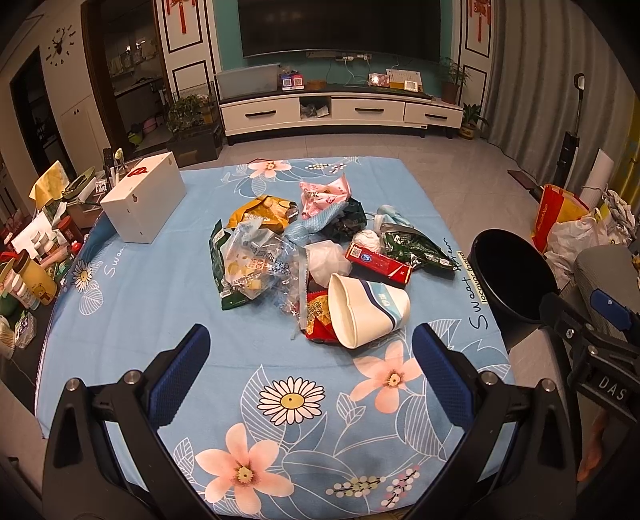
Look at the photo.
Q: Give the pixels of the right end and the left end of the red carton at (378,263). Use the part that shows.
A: (410,278) and (347,249)
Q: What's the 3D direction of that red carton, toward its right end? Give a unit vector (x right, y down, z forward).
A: [0.84, 0.42, -0.34]
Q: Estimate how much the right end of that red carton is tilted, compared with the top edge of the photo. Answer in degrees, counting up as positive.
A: -25
